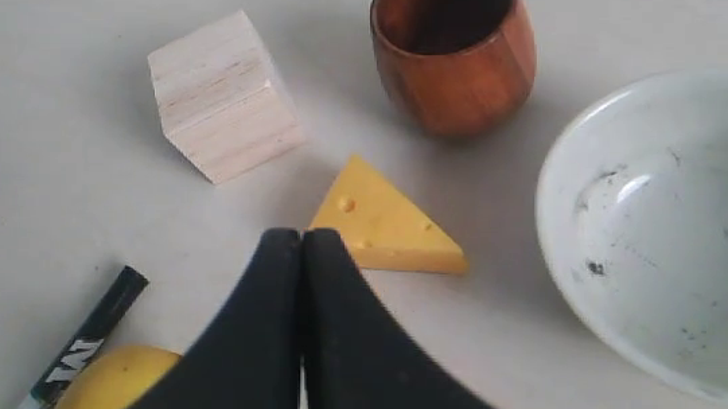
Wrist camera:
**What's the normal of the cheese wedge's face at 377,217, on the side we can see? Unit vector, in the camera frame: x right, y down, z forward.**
[-0.22, -0.35, -0.91]

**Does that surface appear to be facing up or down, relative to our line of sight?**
Up.

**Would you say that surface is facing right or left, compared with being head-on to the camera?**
Left.

